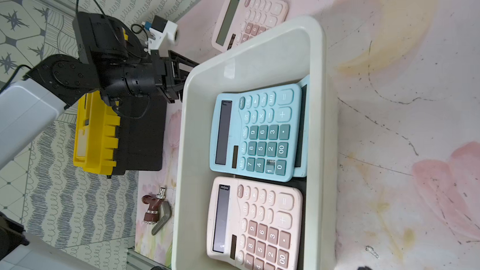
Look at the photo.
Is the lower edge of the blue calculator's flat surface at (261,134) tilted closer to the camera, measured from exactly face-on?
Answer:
yes
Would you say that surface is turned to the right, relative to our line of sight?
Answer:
no
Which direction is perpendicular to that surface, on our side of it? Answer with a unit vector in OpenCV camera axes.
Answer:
[-0.68, -0.19, -0.71]
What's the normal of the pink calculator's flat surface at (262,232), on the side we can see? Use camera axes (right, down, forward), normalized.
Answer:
[-0.69, -0.19, -0.70]
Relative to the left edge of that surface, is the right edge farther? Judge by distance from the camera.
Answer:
no
